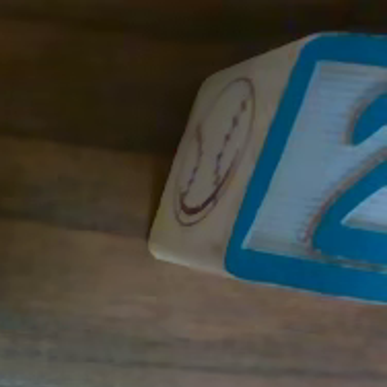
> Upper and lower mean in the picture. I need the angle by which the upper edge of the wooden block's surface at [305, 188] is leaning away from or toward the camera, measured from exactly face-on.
toward by 1 degree
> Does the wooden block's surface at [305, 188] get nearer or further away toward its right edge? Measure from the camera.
further away
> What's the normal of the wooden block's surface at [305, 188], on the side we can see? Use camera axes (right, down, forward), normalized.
[0.32, 0.00, -0.95]
